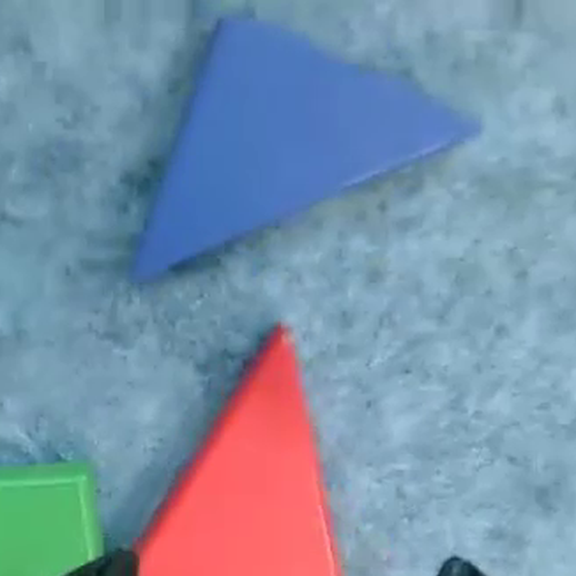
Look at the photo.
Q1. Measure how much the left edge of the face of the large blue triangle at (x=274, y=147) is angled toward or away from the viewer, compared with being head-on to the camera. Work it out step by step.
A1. Normal (right, down, forward): x=0.10, y=0.17, z=-0.98
Result: 5° toward

